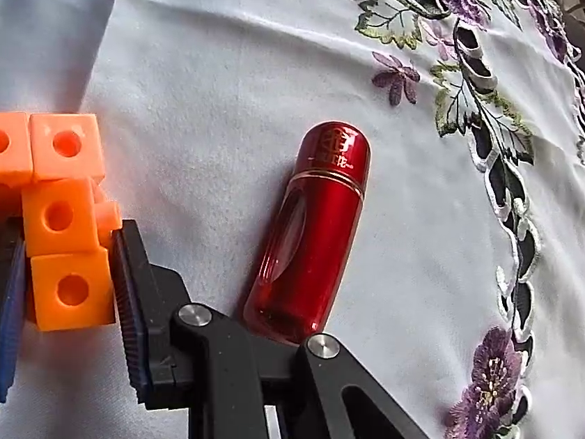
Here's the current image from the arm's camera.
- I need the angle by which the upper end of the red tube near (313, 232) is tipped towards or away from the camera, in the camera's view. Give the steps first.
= Ends: upper (342, 122); lower (273, 338)
Axis, lower to upper (right, down, forward): [0.29, -0.88, 0.38]
Result: away by 23°
